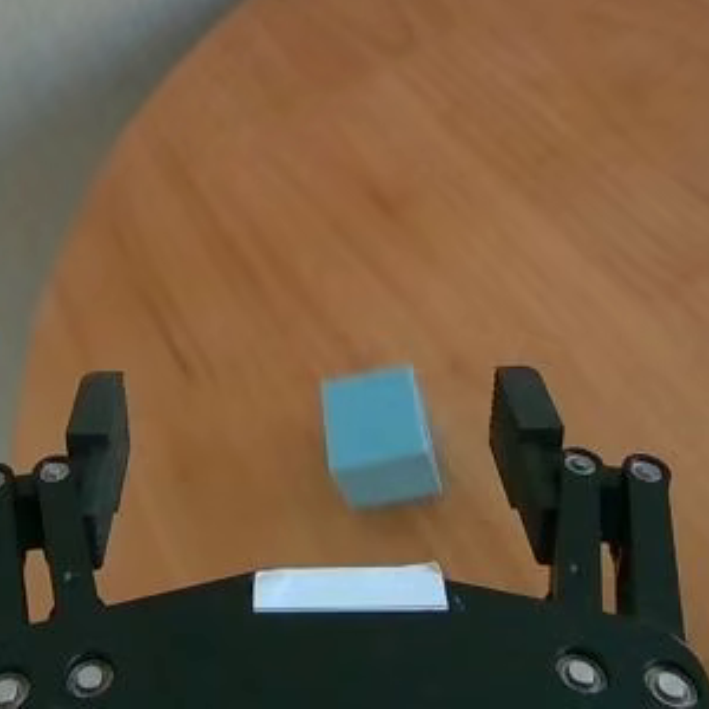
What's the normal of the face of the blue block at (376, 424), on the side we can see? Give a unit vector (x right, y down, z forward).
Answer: [-0.22, -0.47, -0.85]
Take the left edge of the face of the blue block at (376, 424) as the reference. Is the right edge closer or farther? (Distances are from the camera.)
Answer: closer
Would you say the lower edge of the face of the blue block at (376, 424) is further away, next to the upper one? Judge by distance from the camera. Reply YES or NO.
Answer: NO
